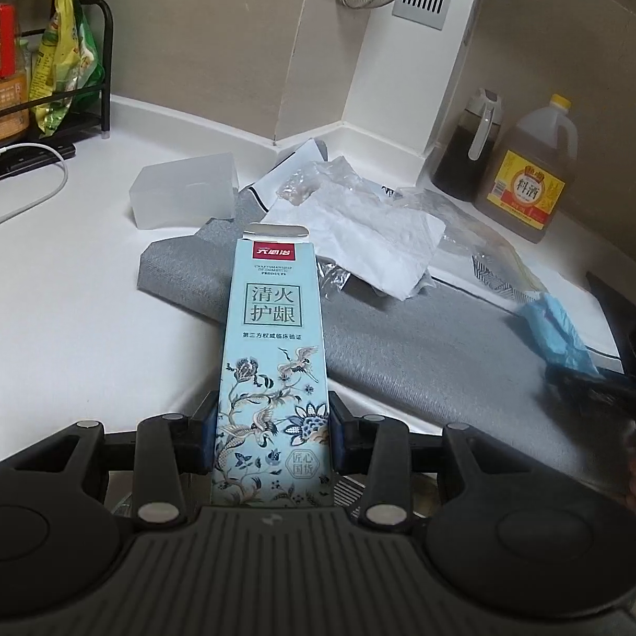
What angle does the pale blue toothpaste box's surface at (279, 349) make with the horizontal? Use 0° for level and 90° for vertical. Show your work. Normal (right, down, forward): (0.15, -0.65, -0.75)
Up: (0.24, -0.70, -0.68)
Result: 7 deg
